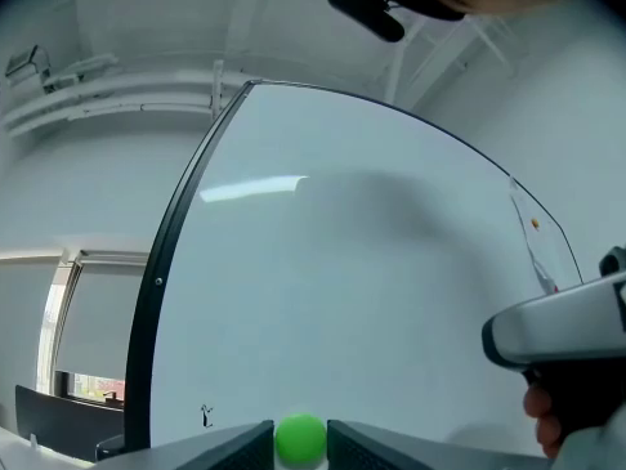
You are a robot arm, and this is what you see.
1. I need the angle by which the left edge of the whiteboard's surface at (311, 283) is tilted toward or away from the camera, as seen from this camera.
11° toward the camera
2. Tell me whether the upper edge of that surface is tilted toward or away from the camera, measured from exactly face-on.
Away from the camera
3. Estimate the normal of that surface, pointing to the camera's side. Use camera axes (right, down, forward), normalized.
x=0.18, y=-0.61, z=-0.77
